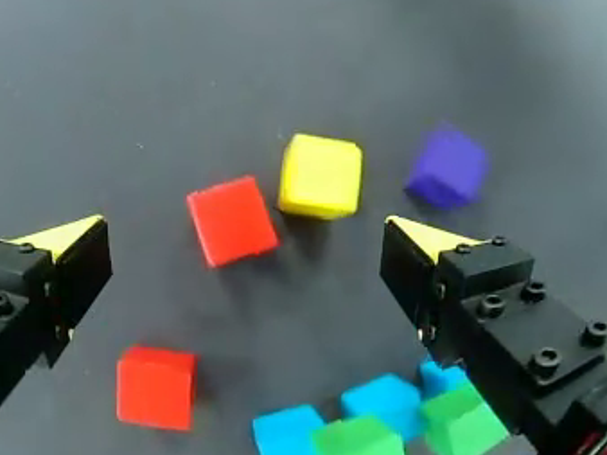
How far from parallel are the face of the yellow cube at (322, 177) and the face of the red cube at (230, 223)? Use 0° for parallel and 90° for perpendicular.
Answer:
2°
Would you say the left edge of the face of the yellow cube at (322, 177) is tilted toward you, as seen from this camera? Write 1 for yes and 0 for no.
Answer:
1
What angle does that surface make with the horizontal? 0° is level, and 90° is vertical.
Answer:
1°
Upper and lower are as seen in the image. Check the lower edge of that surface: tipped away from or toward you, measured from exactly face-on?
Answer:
Toward me
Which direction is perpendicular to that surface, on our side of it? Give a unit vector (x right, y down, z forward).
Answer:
x=0.21, y=-0.09, z=-0.97
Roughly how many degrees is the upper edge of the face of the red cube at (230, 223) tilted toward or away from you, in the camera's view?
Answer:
Away from me by 6°
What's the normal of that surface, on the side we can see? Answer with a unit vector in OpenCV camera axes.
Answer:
x=0.17, y=-0.10, z=-0.98
